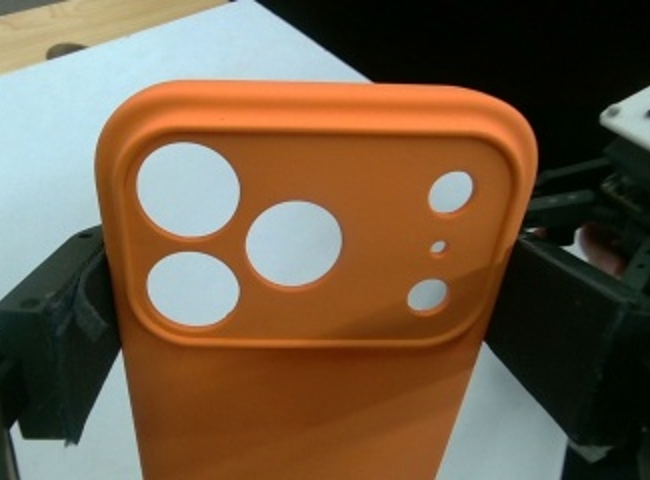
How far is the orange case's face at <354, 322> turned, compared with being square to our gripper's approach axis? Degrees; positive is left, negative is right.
-1
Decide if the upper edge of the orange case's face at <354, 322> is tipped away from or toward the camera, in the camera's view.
Toward the camera.
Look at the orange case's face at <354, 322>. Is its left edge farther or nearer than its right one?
Nearer.
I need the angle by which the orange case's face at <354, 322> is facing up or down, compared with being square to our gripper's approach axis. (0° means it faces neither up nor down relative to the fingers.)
Down by 7°.
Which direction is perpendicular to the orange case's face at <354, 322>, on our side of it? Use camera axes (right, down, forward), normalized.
[0.16, 0.41, -0.90]
